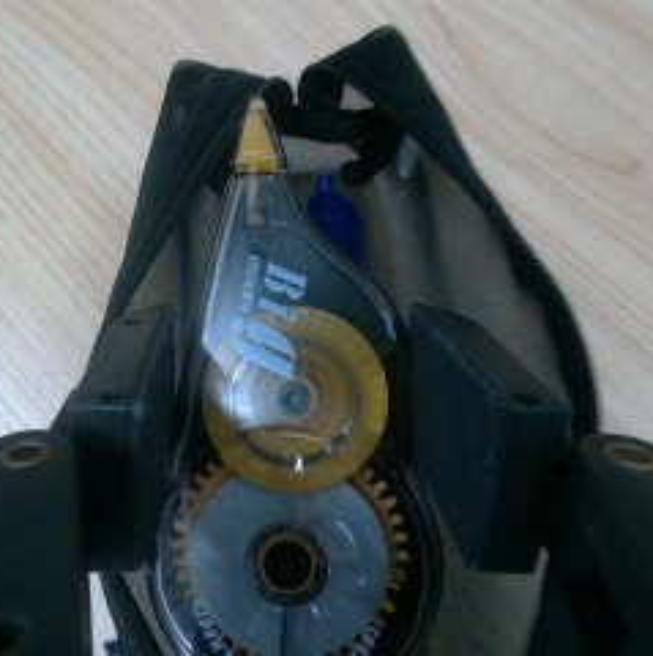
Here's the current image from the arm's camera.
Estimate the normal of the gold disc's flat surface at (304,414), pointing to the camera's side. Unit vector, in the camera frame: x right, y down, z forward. x=0.06, y=-0.21, z=-0.97
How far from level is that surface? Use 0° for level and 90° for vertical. 5°
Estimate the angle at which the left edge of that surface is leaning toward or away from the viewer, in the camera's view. Toward the viewer by 2°
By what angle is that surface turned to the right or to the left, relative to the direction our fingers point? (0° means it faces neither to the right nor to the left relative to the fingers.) To the left by 7°
